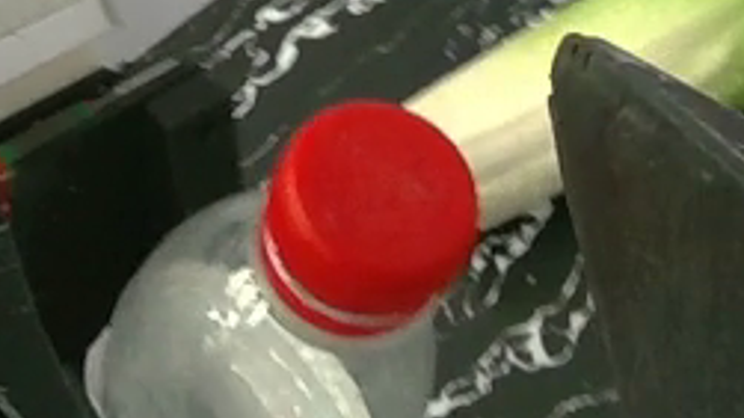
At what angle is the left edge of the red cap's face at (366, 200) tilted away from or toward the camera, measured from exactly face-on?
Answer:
toward by 10°
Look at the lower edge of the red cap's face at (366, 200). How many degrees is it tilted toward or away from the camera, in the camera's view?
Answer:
toward by 8°
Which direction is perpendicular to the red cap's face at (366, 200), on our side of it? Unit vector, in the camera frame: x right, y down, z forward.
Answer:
[0.18, -0.12, -0.98]
